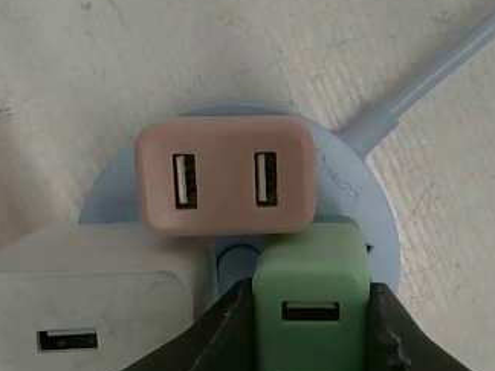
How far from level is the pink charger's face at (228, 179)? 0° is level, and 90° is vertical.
1°

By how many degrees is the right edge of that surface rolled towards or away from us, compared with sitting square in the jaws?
6° away

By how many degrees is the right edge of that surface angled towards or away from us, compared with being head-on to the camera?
5° towards

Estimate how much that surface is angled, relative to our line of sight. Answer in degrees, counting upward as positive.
-4

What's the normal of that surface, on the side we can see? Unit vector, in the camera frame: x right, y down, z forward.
x=-0.05, y=0.08, z=-1.00

